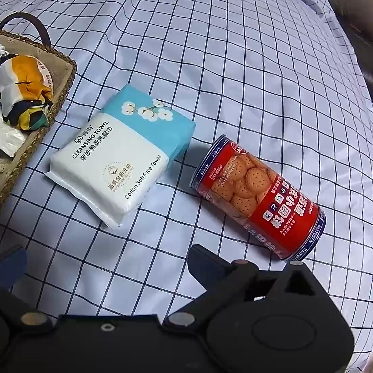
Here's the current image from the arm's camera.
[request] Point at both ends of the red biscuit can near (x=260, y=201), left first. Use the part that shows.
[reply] (x=203, y=159) and (x=314, y=246)
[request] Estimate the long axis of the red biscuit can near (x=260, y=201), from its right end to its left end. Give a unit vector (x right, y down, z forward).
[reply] [-0.80, -0.57, 0.18]
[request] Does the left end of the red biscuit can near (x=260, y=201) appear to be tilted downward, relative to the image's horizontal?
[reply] No
